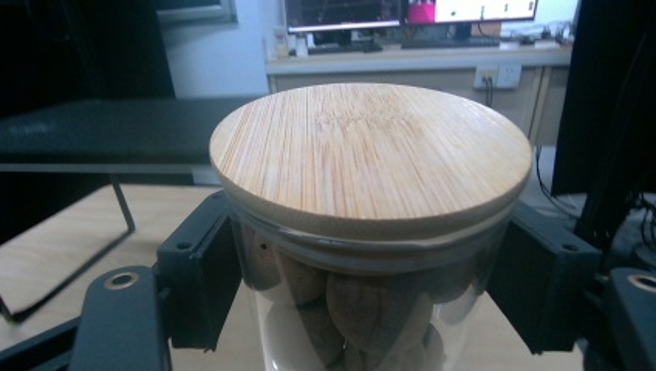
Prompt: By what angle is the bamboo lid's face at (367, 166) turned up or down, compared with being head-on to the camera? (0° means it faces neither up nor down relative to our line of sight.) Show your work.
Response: Normal (right, down, forward): (0.00, -0.83, -0.56)
Result: 59° up

